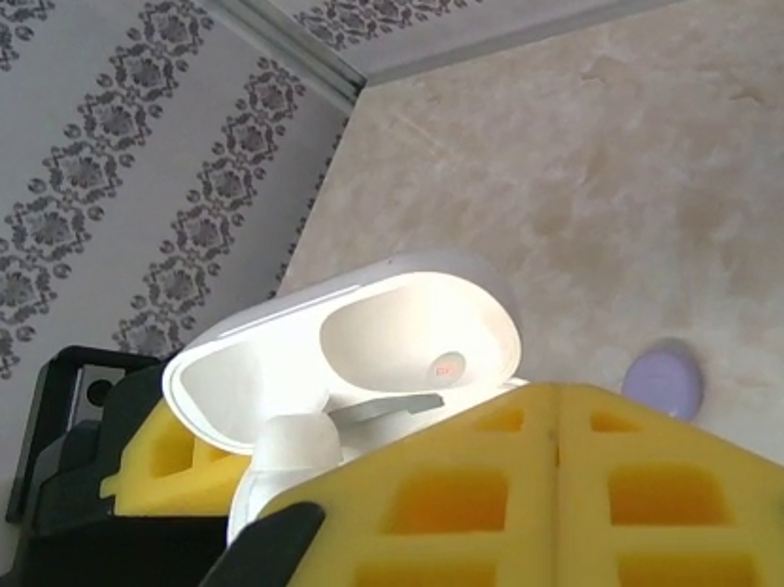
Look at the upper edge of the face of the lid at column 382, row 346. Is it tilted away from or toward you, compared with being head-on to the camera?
toward
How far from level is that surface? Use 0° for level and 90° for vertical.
62 degrees
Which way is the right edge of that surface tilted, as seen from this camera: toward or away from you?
toward
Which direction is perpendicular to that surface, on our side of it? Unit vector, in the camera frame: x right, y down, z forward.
x=-0.38, y=0.58, z=-0.72
